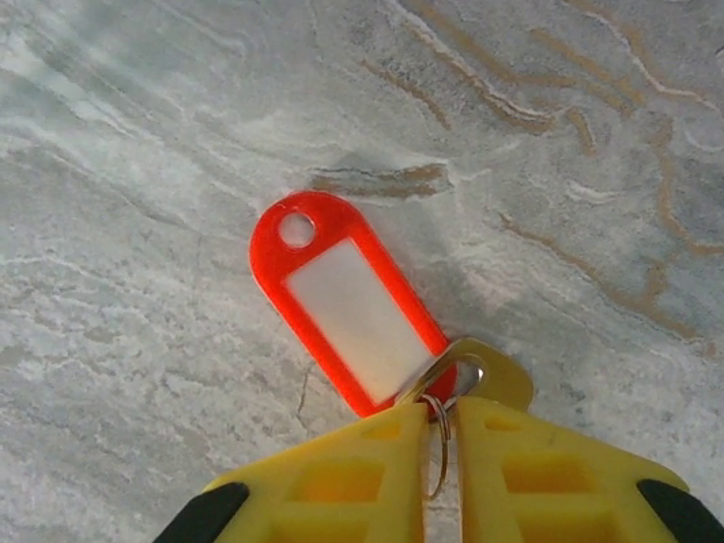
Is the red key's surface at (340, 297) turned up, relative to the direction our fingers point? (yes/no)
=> Yes
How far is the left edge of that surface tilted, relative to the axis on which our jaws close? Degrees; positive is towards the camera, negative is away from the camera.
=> -1
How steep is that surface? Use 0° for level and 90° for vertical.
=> 0 degrees
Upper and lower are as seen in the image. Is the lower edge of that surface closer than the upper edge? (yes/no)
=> No
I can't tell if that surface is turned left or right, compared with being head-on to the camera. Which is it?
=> Left
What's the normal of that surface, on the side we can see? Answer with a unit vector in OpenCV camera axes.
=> (-0.16, 0.28, -0.95)
